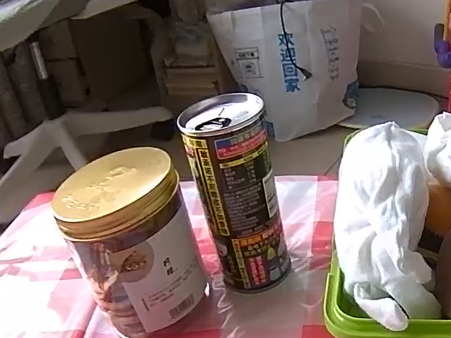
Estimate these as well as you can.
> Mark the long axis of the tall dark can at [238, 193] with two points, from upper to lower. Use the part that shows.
[218, 95] and [261, 290]
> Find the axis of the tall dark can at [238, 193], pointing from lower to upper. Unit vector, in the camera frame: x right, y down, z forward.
x=-0.21, y=-0.86, z=-0.47
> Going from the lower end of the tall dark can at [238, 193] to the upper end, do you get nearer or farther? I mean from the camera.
Nearer
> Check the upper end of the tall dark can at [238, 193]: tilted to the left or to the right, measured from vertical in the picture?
To the left
